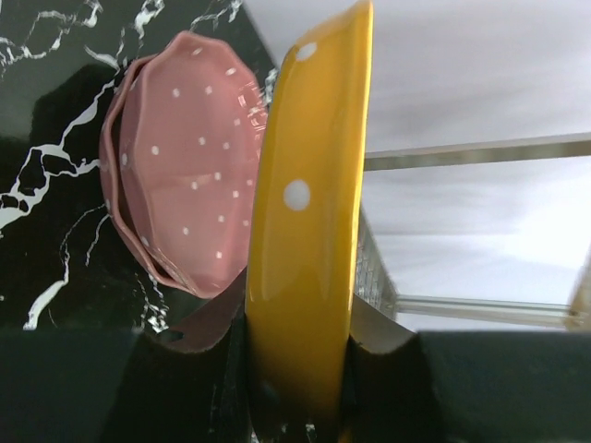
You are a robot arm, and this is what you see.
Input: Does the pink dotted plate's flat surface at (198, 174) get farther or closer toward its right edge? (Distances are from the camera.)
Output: farther
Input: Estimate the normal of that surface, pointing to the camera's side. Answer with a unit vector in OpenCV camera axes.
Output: (0.94, -0.02, -0.35)
